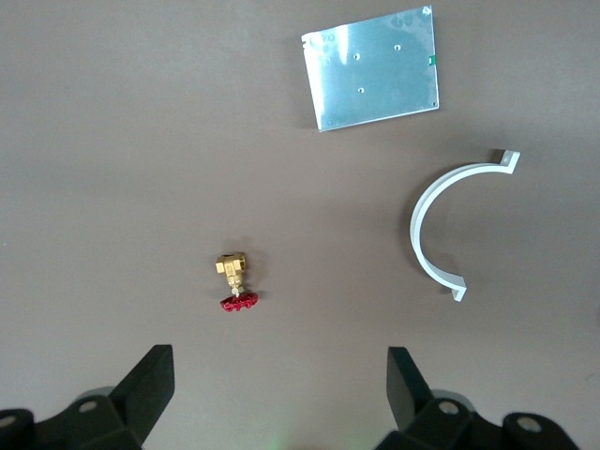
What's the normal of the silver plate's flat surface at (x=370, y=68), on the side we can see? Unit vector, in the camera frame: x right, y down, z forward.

(-0.08, 0.35, -0.93)

